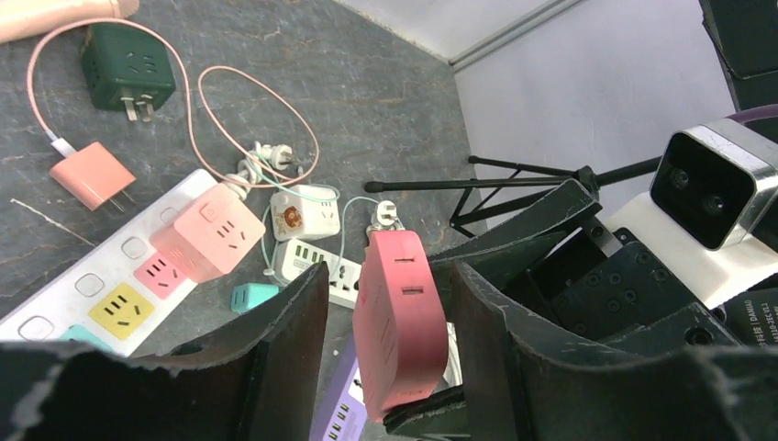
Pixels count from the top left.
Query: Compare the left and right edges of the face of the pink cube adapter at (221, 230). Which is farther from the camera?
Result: right
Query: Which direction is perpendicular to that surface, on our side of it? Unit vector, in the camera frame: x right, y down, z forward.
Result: (0.73, -0.24, -0.65)
